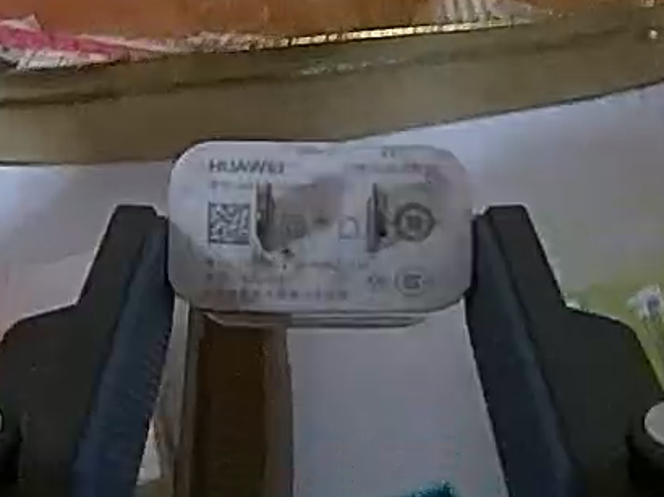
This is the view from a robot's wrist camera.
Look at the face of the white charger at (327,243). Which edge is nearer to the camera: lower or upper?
The lower edge

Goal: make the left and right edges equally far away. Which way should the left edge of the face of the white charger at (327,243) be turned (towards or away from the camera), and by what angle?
Turn it towards the camera by 8 degrees

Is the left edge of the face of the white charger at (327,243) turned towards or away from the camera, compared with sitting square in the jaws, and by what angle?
Away from the camera by 9 degrees

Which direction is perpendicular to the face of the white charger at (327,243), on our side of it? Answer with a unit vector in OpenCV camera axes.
[-0.13, -0.15, -0.98]

